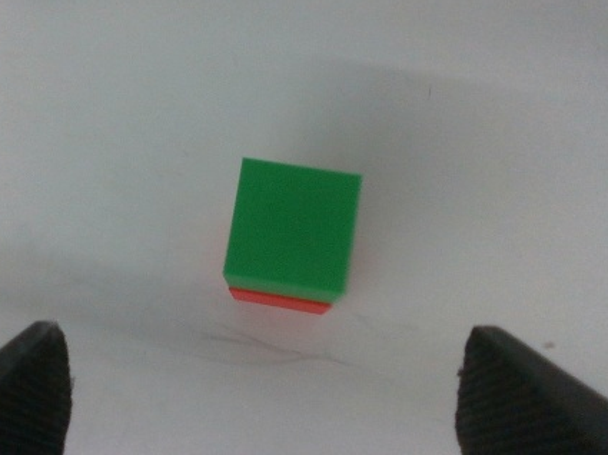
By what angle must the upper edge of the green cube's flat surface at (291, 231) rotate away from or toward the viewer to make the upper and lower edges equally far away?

Turn it 8° toward the viewer

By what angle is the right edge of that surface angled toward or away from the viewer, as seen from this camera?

1° away from the viewer

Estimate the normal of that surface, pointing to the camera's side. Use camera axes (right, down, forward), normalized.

x=0.04, y=-0.14, z=-0.99

